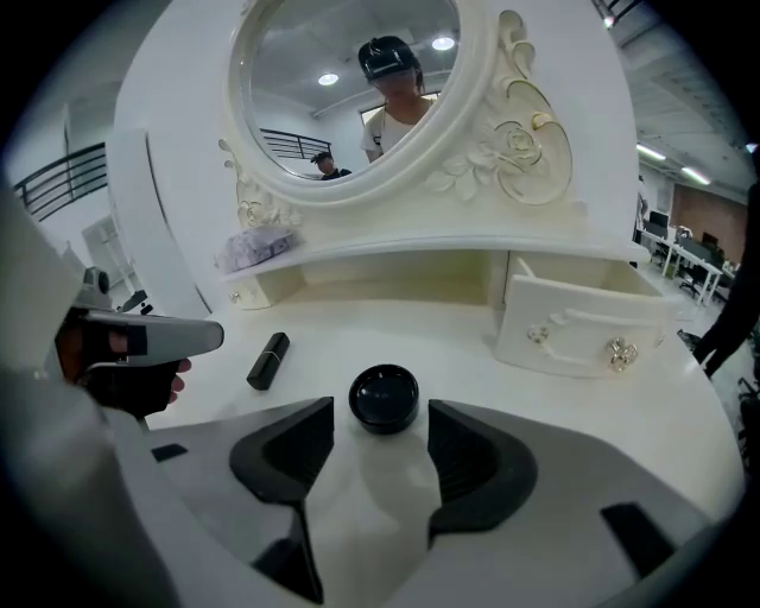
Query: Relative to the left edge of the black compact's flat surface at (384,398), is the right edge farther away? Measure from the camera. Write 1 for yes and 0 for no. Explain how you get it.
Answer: Normal (right, down, forward): [-0.23, -0.80, -0.55]
Result: 0
